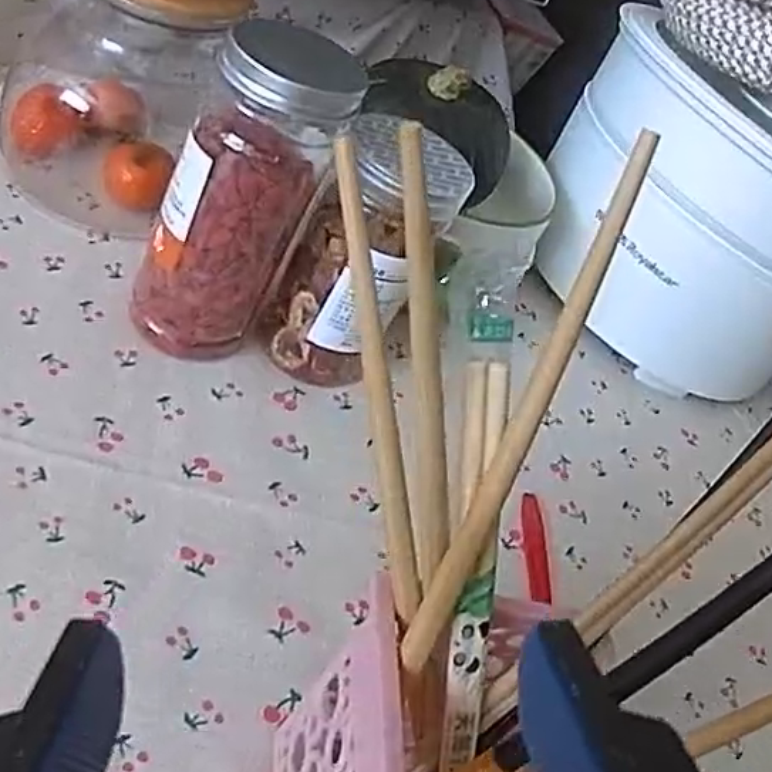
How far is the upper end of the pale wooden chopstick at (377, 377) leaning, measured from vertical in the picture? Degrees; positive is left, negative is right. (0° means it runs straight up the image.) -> 8
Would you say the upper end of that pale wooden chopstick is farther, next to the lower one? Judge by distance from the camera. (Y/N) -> N
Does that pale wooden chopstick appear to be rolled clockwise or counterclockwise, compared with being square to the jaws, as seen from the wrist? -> counterclockwise
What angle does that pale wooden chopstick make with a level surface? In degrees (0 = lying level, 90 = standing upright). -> 52°
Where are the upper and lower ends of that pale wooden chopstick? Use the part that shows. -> (339, 132) and (410, 622)
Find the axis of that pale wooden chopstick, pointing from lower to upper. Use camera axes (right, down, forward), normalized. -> (-0.13, -0.92, -0.36)
